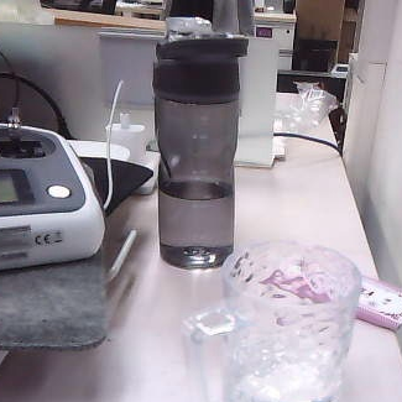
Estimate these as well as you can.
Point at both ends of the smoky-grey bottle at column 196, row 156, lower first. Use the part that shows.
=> column 194, row 268 and column 198, row 32
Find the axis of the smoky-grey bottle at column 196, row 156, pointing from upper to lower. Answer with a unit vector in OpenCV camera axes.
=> x=-0.03, y=0.93, z=0.36
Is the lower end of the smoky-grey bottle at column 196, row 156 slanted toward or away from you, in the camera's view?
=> Away
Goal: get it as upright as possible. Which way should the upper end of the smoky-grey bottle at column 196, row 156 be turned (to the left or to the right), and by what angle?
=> Turn it left by 1°
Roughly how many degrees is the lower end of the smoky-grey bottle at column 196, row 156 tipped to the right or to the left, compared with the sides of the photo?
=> Left by 1°
